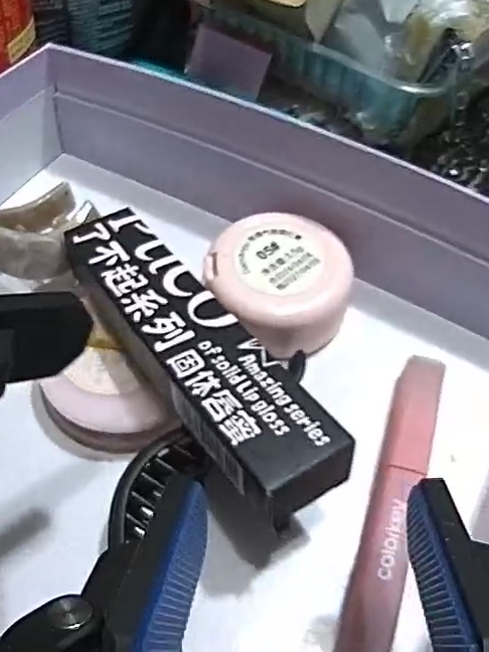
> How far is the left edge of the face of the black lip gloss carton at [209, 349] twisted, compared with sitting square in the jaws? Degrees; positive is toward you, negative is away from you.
3
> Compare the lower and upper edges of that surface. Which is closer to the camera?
Lower
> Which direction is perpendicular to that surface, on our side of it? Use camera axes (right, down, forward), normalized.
[-0.01, -0.72, -0.69]
